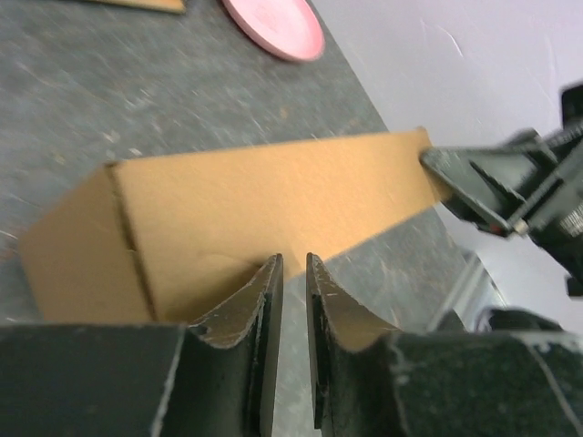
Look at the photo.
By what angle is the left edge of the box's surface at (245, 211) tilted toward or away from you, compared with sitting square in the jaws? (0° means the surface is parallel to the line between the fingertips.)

41 deg toward.

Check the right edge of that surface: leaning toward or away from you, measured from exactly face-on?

Away.

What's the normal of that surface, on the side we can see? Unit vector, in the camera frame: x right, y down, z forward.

(0.65, -0.20, -0.74)

